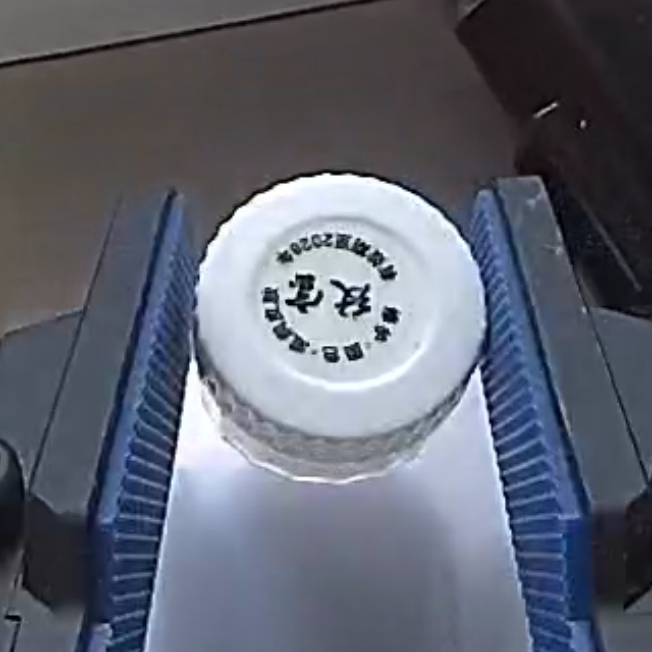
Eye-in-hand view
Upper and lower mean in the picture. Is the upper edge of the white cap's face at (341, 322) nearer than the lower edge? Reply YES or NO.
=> NO
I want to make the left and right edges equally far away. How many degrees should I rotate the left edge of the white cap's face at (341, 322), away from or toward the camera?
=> Turn it away from the camera by 7°.
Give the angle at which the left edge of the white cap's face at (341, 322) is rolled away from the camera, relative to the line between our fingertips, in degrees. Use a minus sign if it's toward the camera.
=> -6
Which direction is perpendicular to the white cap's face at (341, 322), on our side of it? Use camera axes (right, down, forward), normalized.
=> x=0.11, y=-0.26, z=-0.96
